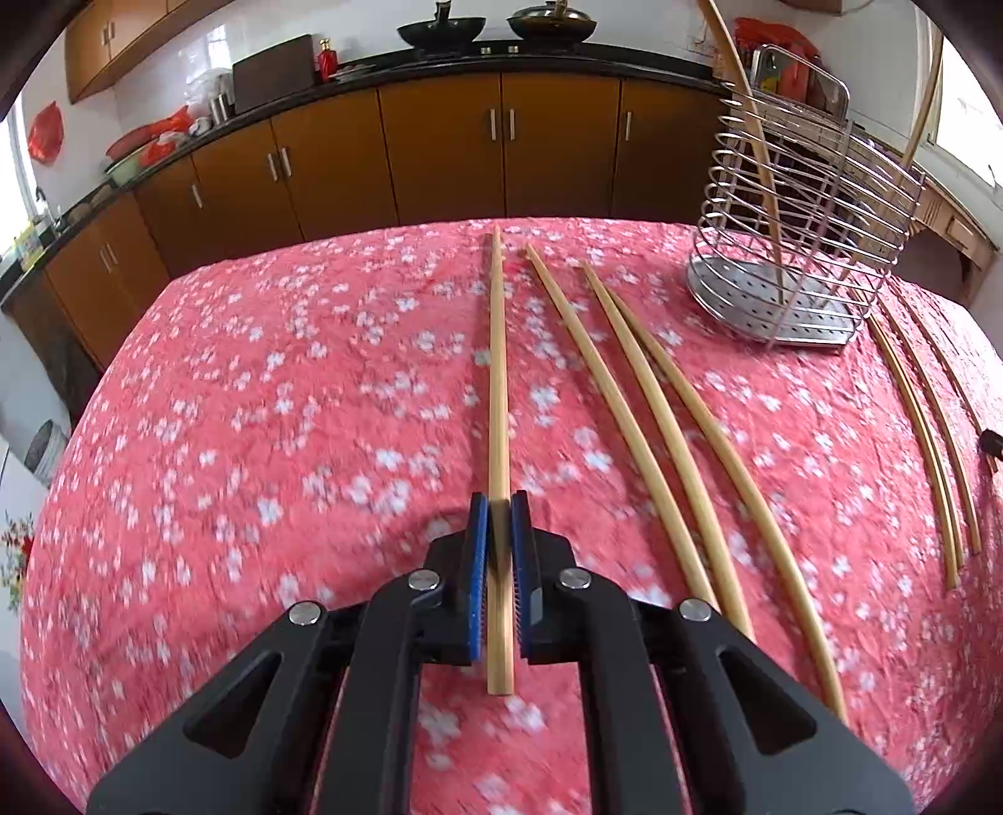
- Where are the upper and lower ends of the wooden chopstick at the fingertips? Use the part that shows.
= 496,226 and 502,695
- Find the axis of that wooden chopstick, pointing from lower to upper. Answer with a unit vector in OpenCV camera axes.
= x=-0.01, y=-0.78, z=0.63
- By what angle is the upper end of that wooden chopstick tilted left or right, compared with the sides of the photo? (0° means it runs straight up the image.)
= 1 degree left
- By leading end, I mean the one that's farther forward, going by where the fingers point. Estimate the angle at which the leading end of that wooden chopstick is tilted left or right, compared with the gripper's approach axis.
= 1 degree left
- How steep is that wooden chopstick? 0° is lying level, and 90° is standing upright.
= 1 degree
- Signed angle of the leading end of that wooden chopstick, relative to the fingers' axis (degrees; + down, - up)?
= -36
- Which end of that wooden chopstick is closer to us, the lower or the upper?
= the lower end
